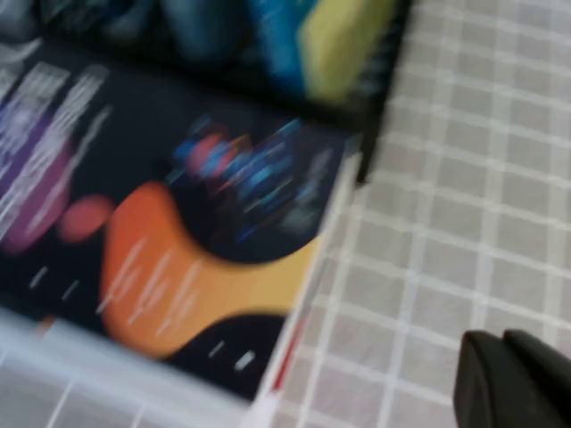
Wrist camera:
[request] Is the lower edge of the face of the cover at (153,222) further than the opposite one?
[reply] No
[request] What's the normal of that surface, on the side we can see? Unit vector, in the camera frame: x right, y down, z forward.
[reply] (0.00, -0.42, -0.91)
